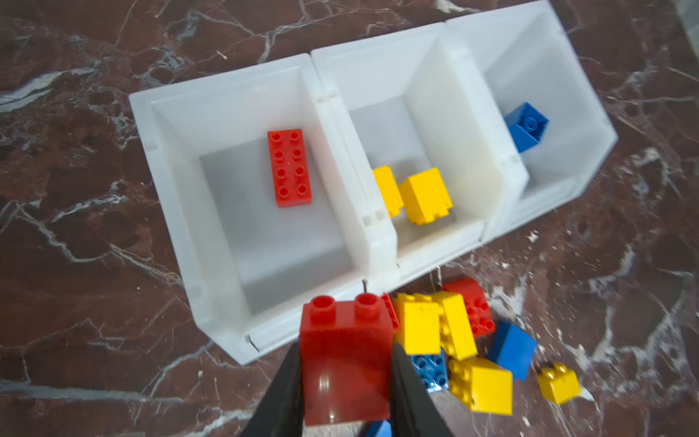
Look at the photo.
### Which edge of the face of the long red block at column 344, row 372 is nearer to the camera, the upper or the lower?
Upper.

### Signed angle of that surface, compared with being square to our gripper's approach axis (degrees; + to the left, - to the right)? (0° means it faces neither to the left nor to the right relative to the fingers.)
-3

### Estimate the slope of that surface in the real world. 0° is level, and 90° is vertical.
21 deg.

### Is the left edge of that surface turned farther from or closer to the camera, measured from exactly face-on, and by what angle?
3 deg closer.

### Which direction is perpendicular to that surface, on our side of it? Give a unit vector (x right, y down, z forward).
(0.06, 0.17, -0.98)

